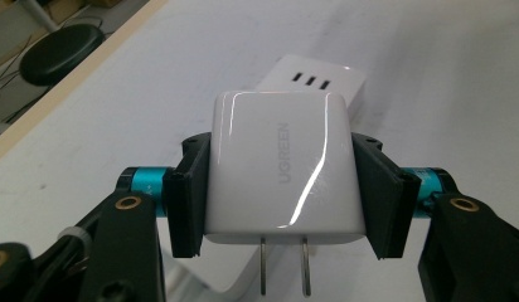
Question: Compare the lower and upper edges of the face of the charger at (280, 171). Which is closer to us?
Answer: The lower edge

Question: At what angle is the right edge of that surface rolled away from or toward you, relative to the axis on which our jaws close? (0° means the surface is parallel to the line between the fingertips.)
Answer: 4° toward me

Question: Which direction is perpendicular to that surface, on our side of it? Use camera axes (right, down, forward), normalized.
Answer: [-0.05, -0.35, -0.94]

